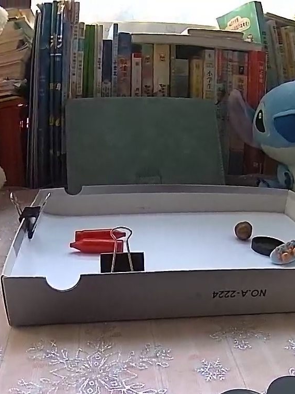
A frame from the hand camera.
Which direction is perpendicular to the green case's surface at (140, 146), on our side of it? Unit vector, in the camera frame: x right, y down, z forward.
x=0.16, y=-0.25, z=-0.95
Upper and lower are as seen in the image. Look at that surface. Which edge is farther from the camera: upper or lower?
the upper edge
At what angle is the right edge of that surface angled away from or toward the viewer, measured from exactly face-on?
9 degrees away from the viewer
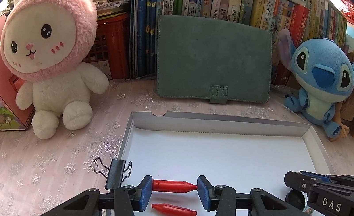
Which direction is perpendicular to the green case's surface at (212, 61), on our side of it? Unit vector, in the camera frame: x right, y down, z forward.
x=0.05, y=0.19, z=-0.98
